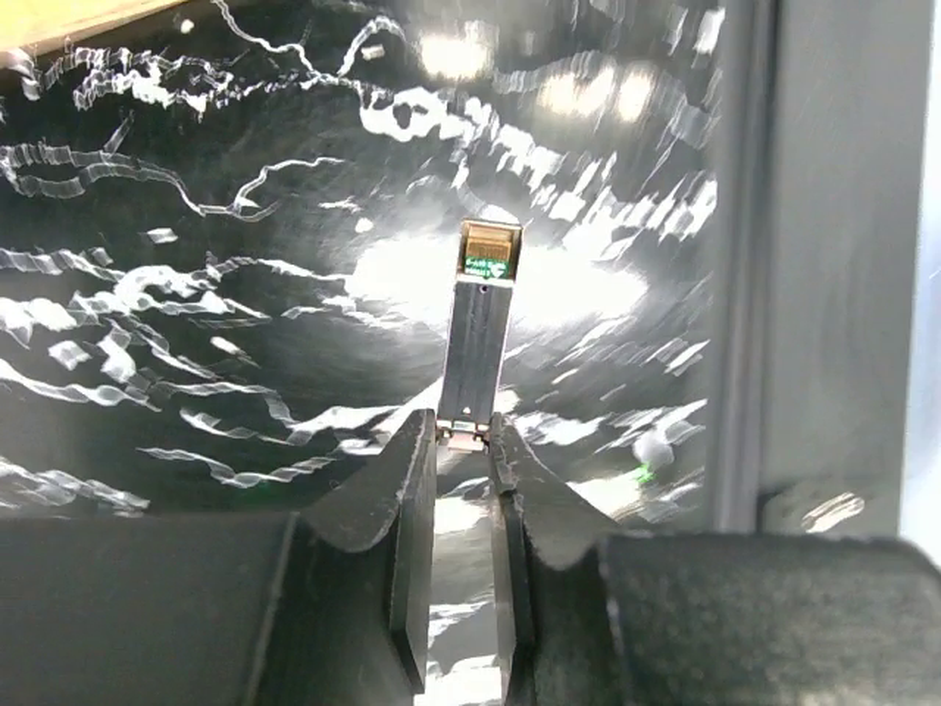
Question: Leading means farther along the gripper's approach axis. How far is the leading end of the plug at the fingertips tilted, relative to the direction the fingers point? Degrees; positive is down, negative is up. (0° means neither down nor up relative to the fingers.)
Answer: -73

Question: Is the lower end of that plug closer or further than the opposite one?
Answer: further

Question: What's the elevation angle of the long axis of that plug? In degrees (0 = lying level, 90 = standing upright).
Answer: 34 degrees

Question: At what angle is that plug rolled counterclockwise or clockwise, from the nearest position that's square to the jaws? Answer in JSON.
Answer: {"direction": "clockwise", "degrees": 8}

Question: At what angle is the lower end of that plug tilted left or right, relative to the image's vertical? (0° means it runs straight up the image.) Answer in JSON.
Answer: {"direction": "left", "degrees": 10}

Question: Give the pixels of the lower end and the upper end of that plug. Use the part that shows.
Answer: <459, 440> and <496, 220>

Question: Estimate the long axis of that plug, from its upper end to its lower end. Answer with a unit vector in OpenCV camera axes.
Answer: [-0.14, 0.84, 0.52]

